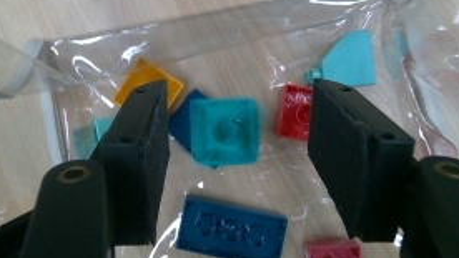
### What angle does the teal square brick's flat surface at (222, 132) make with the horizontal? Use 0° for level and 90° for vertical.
3 degrees

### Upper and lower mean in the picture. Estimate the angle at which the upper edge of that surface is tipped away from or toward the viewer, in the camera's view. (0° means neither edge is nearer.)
7 degrees toward the viewer

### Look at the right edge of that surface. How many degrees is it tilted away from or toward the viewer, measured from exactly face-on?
2 degrees away from the viewer

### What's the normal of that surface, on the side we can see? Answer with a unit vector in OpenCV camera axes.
(0.06, 0.11, -0.99)

